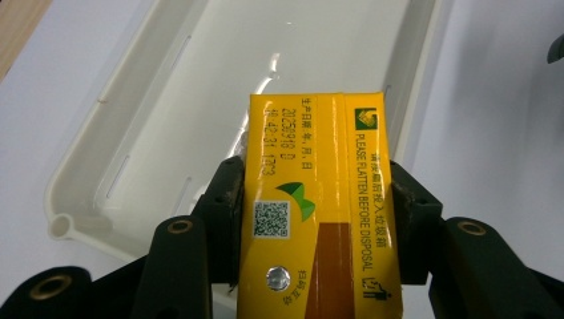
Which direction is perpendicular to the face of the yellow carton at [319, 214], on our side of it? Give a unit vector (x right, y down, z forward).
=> (-0.02, -0.33, -0.94)
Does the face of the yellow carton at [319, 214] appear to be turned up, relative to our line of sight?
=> Yes
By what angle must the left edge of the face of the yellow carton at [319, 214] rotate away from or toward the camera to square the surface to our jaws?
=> Turn it 1 degree toward the camera
